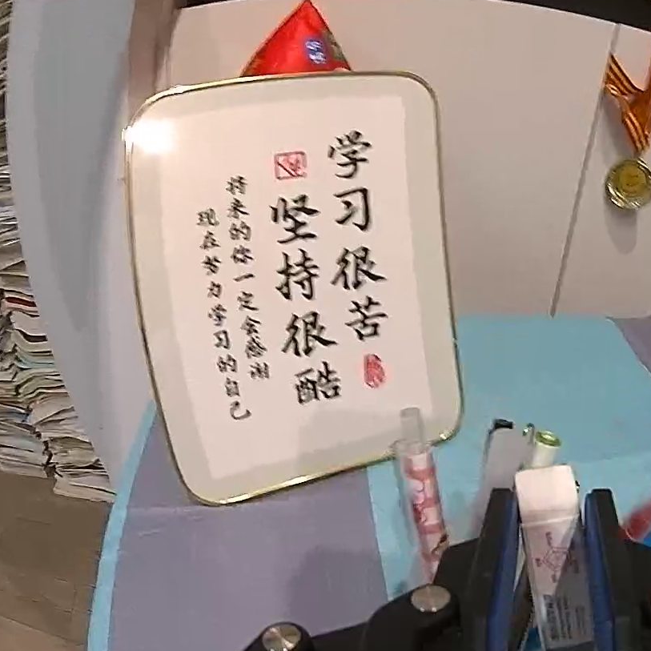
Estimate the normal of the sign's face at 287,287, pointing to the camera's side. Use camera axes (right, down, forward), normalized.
[0.17, 0.09, -0.98]
